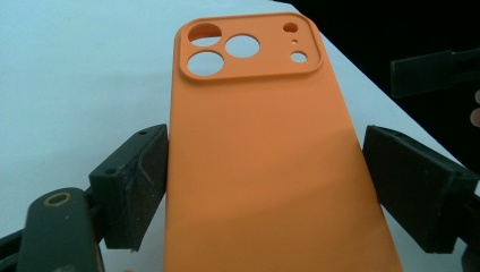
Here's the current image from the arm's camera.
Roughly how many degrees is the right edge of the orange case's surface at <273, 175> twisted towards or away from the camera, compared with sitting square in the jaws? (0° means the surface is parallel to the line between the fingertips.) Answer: 0°
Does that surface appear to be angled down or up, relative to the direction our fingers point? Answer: Up
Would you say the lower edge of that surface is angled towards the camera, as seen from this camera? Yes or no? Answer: Yes
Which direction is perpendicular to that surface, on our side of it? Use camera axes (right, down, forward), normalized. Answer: x=0.00, y=-0.41, z=-0.91
